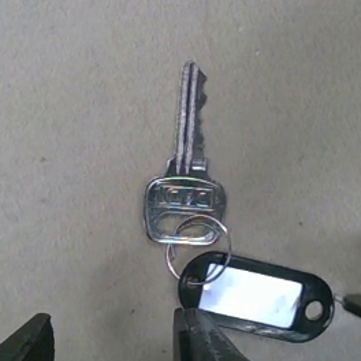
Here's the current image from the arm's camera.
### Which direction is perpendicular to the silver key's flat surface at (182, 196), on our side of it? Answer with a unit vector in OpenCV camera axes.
(0.07, 0.07, -0.99)

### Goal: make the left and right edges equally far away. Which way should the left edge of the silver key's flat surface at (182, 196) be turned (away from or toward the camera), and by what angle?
Turn it away from the camera by 4 deg.

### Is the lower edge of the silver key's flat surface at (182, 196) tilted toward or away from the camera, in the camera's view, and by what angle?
Away by 6 deg.

